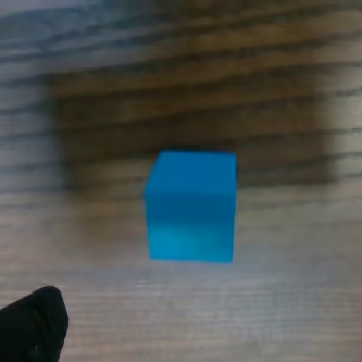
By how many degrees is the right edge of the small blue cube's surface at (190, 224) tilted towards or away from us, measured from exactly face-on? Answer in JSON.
{"direction": "towards", "degrees": 7}
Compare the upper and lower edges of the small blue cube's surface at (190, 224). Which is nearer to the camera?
The upper edge.
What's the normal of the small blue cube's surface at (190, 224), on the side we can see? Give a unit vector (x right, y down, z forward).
x=-0.13, y=0.46, z=-0.88
